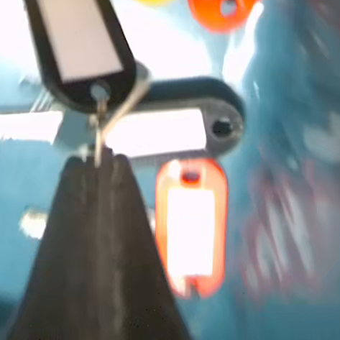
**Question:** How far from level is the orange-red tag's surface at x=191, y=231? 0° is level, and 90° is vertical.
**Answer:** 2 degrees

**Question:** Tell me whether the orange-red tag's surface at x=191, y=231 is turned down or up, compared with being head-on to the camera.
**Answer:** down

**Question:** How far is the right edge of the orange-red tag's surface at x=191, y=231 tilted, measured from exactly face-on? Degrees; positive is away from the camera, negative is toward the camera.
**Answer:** 5

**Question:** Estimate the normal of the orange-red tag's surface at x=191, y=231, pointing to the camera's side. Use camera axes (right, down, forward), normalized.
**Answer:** (0.03, 0.66, -0.75)

